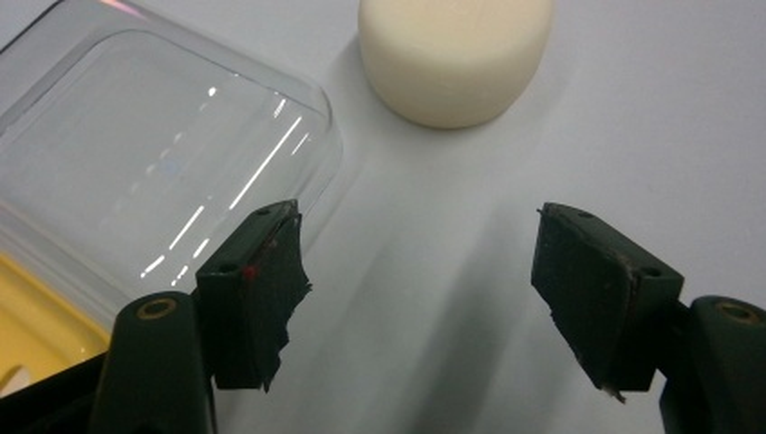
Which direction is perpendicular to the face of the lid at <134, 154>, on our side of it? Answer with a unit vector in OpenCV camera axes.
(-0.07, -0.37, -0.93)
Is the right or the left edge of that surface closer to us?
Right.
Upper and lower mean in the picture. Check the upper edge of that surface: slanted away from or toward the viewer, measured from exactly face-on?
Away.
